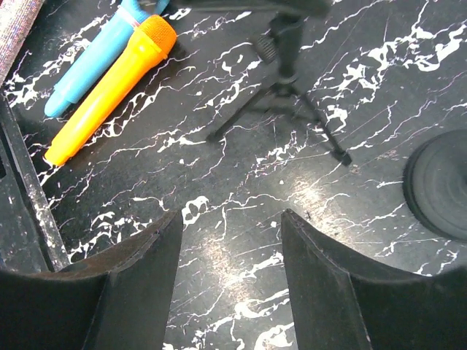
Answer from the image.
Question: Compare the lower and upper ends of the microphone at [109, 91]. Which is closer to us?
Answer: the upper end

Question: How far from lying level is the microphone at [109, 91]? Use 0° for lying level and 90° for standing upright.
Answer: 5 degrees

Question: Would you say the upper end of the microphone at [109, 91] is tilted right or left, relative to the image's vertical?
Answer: right

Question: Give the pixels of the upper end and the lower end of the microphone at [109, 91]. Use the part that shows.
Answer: [167, 22] and [50, 162]

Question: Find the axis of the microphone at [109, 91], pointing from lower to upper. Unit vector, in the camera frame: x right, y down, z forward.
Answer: (0.69, -0.71, -0.13)

